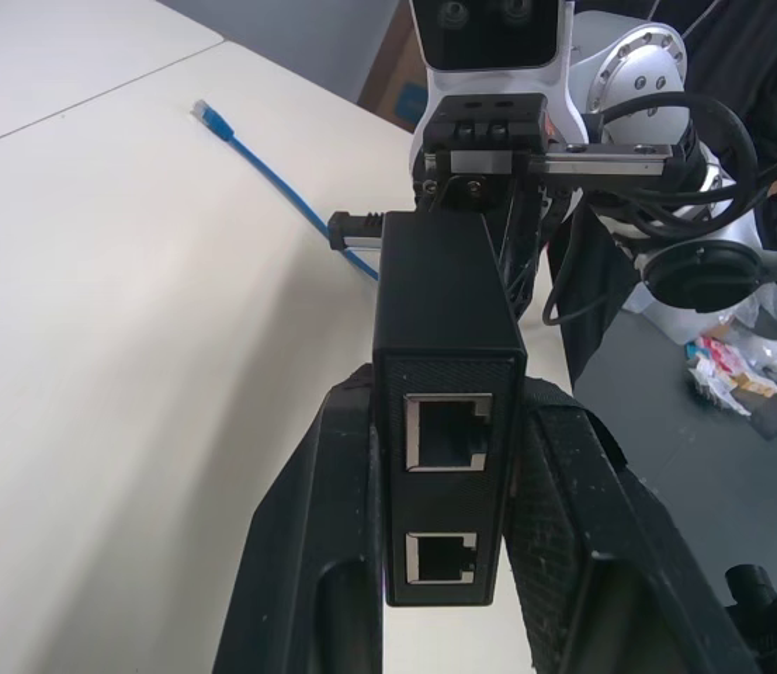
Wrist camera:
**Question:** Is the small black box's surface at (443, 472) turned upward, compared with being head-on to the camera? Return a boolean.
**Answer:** False

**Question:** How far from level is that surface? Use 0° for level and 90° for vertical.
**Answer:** 76 deg.

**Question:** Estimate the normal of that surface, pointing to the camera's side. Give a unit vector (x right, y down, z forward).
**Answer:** [-0.07, 0.40, -0.92]

